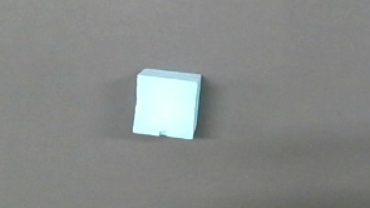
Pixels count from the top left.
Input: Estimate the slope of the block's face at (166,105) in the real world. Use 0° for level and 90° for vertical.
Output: 4°
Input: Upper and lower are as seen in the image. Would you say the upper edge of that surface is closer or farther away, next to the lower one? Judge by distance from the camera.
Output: closer
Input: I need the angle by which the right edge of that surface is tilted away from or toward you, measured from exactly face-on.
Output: toward by 10°
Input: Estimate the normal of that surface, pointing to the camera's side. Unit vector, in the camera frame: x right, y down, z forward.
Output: [-0.14, 0.19, -0.97]
